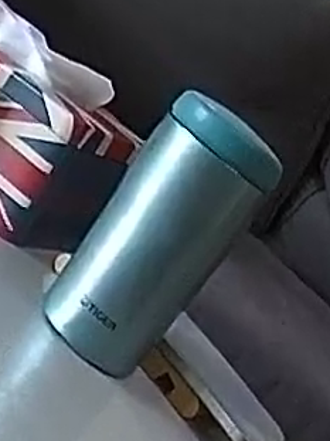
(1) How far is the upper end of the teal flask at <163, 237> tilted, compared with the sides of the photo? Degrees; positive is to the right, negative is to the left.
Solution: 36
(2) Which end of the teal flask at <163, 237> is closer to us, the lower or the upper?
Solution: upper
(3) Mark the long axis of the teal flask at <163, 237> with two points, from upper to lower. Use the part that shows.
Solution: <243, 121> and <77, 352>
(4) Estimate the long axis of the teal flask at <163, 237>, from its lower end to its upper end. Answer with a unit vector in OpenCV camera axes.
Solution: [0.60, -0.78, -0.19]
